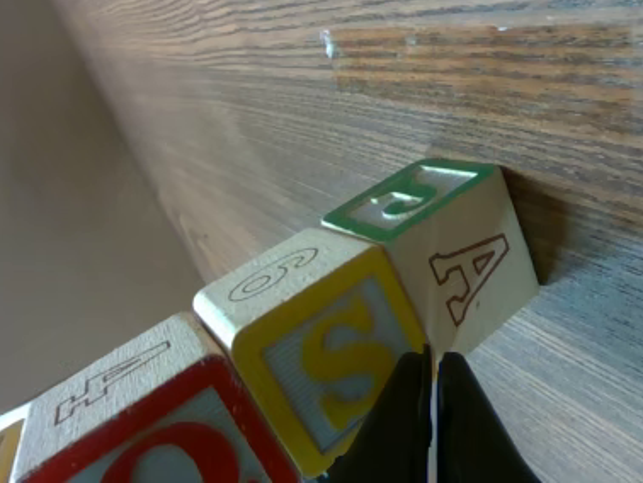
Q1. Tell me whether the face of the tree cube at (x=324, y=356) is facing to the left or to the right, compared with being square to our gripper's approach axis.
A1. right

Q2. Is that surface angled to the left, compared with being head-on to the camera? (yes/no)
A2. no

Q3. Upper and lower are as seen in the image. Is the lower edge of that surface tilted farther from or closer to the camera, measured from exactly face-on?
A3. farther

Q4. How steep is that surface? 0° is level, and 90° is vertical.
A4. 90°

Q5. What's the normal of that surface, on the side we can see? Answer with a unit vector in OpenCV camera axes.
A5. [0.37, 0.12, -0.92]

